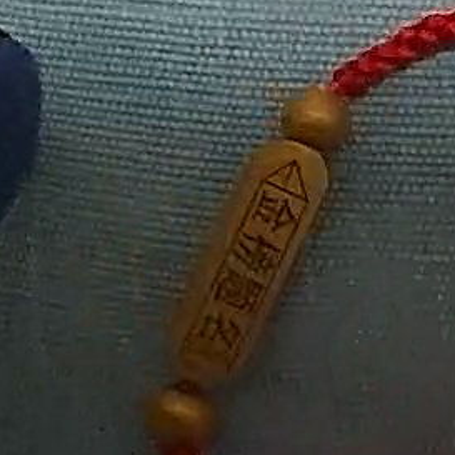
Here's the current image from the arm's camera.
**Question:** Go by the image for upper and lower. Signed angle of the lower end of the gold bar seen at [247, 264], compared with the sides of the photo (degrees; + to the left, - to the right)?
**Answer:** 25

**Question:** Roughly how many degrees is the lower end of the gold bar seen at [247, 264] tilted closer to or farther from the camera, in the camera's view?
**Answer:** farther by 7°

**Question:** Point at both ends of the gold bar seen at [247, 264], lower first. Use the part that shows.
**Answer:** [192, 384] and [302, 143]

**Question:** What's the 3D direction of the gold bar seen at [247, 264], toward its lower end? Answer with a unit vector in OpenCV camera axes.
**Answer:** [-0.41, 0.91, 0.10]

